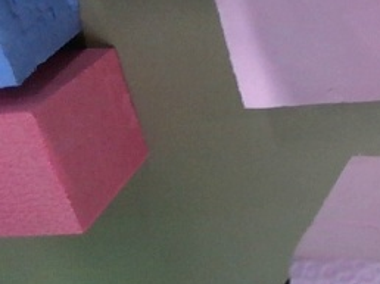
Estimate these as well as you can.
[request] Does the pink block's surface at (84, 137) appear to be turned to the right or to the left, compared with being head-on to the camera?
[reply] right
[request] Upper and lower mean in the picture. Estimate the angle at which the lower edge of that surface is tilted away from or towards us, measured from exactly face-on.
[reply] 0°
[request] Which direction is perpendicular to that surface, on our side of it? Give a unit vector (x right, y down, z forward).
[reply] x=0.89, y=0.00, z=-0.45
